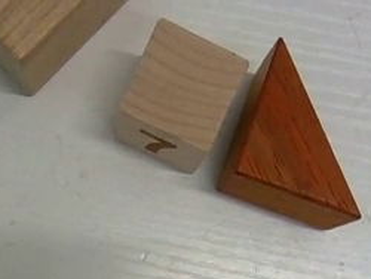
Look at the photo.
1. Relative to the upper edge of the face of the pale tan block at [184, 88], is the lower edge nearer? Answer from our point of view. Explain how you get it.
Normal (right, down, forward): (0.13, -0.26, -0.96)
Result: yes
